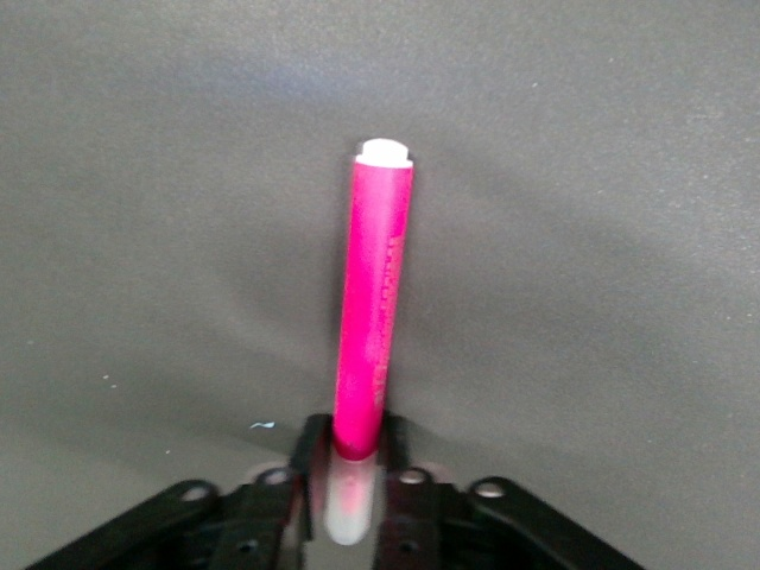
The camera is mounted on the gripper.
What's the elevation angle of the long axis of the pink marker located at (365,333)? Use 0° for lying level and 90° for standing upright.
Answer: 1°
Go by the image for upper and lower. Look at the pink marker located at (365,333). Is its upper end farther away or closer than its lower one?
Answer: closer
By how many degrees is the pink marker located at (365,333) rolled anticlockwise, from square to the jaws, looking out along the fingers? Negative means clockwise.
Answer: -7
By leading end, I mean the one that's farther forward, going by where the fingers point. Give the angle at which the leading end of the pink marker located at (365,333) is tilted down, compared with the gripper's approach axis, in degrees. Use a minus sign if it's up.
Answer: 75
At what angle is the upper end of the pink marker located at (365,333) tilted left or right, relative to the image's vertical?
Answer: right by 5°
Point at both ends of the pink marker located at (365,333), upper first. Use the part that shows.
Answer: (383,139) and (345,543)
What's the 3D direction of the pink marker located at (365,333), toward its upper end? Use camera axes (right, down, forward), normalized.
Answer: (0.10, -0.94, -0.33)
